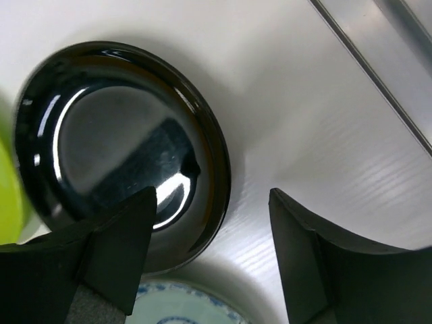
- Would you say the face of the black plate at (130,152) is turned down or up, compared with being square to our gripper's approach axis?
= Up.
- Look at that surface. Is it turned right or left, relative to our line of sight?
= Left.
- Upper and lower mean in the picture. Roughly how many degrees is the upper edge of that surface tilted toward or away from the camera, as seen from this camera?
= 16 deg toward.
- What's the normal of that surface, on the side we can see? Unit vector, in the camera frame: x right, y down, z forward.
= [-0.26, 0.27, -0.93]
